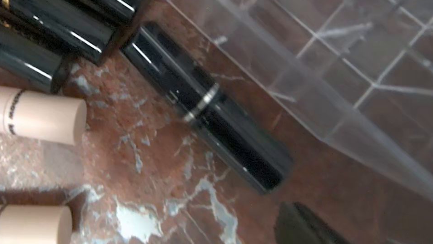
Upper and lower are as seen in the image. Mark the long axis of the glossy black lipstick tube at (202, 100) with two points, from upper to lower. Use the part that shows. (136, 31) and (280, 183)
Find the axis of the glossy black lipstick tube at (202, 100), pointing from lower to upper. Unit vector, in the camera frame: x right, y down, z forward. x=-0.69, y=-0.69, z=-0.20
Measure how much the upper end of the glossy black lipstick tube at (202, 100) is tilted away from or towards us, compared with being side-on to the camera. 8 degrees towards
